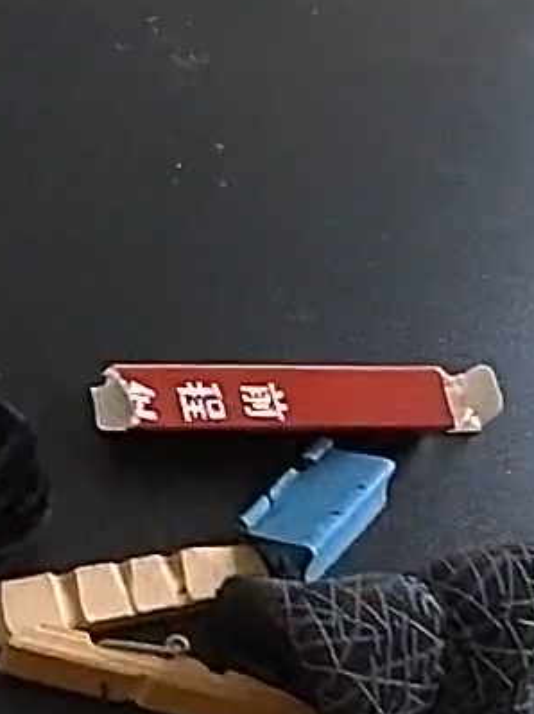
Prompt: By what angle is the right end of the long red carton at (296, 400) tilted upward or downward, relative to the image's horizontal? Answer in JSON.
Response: {"direction": "none", "degrees": 0}

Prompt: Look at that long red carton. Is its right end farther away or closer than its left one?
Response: Farther away.

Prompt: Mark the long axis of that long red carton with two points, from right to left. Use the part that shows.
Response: (502, 401) and (88, 399)

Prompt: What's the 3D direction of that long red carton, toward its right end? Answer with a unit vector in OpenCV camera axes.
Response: [0.94, 0.01, 0.34]

